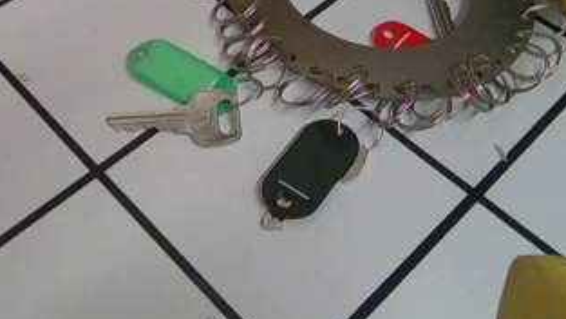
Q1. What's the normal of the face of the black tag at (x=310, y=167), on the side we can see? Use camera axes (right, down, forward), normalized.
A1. [0.14, -0.51, -0.85]

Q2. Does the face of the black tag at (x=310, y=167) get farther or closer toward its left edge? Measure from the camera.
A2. Closer.

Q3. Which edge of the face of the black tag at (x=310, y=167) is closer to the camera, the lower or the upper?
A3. The lower edge.

